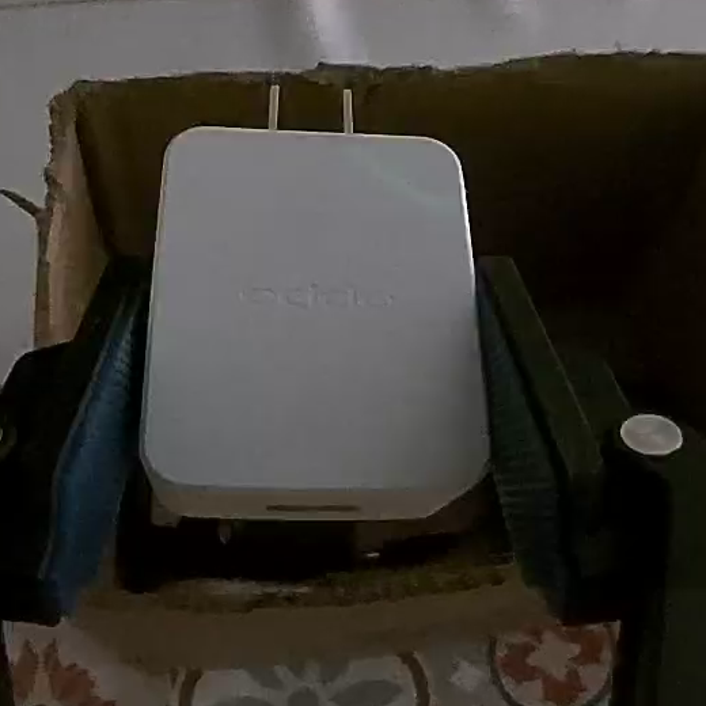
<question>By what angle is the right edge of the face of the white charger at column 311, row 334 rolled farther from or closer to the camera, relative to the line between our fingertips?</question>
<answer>farther by 4°</answer>
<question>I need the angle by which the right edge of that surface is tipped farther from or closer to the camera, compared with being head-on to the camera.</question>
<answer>farther by 5°</answer>
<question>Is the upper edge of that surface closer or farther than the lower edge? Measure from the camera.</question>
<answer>farther</answer>
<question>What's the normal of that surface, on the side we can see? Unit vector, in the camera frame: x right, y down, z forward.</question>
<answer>(0.13, -0.27, -0.95)</answer>
